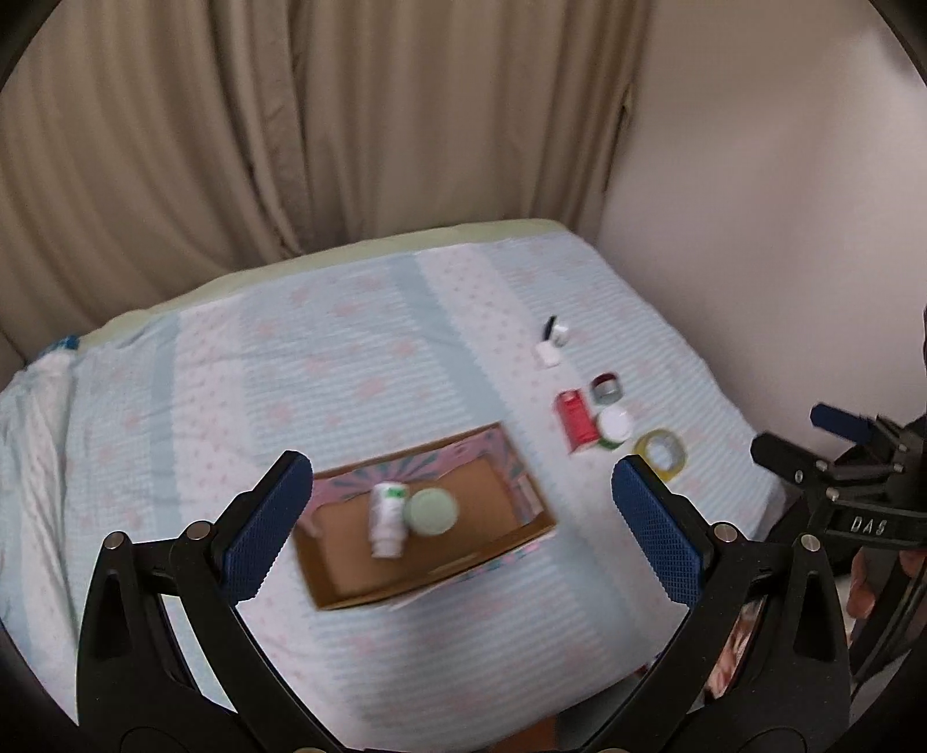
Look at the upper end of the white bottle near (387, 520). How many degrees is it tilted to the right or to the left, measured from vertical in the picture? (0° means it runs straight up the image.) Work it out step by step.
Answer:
Ends: upper (387, 481); lower (387, 558)
Result: 1 degree to the right
